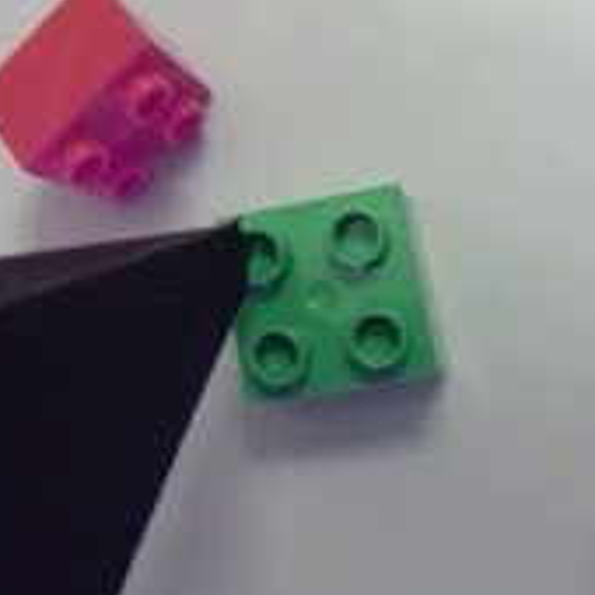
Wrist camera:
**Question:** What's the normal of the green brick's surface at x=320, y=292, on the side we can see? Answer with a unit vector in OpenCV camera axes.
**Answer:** x=-0.22, y=0.01, z=-0.98

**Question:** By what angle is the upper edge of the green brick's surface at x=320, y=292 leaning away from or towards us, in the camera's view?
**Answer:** 0°

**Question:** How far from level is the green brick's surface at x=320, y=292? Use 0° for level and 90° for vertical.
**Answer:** 2°

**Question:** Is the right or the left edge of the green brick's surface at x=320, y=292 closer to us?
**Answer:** the right edge

